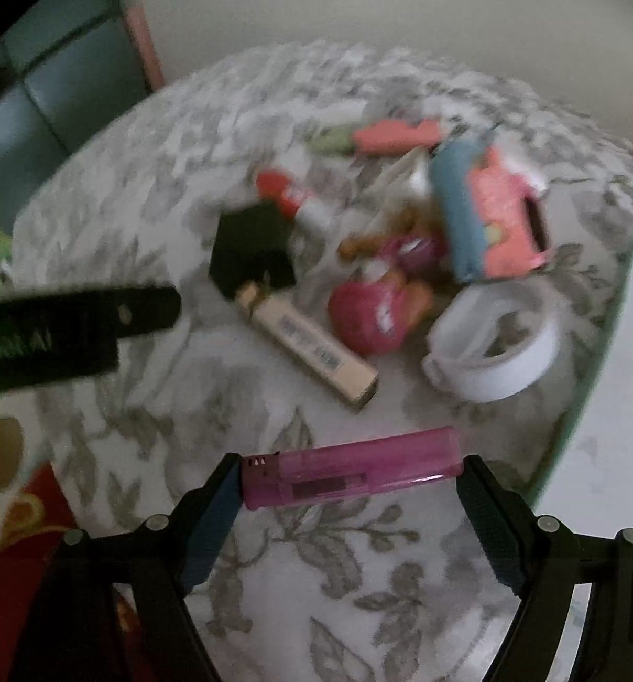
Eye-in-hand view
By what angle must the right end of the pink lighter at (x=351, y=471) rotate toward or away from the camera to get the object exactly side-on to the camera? Turn it toward the camera by 5 degrees.
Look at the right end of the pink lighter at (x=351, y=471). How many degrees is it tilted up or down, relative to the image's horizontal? Up by 11 degrees.
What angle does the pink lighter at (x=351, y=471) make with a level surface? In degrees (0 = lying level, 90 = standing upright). 8 degrees.
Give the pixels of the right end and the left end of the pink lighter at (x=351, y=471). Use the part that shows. (x=461, y=446) and (x=241, y=487)
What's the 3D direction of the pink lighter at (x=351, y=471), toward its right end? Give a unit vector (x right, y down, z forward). x=0.99, y=-0.14, z=0.04
